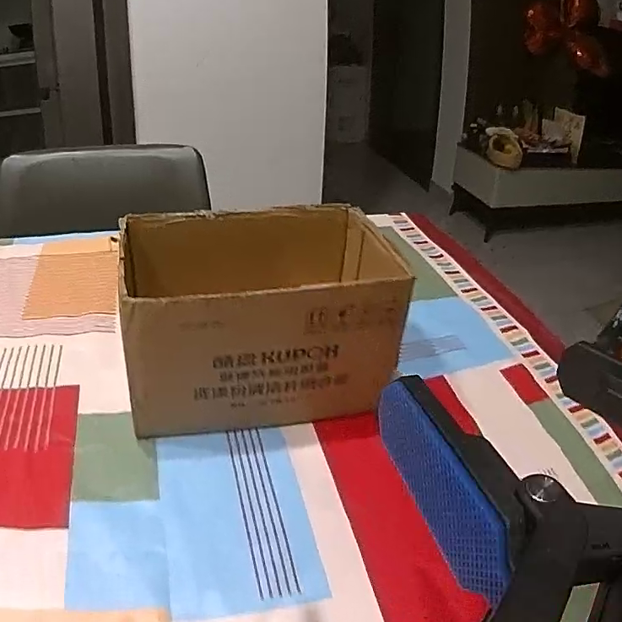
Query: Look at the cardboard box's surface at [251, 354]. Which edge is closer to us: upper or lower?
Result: The upper edge
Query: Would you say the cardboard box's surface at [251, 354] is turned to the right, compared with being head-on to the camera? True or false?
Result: True
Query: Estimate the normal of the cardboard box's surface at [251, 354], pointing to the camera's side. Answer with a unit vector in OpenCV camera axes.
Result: [0.28, 0.58, -0.77]
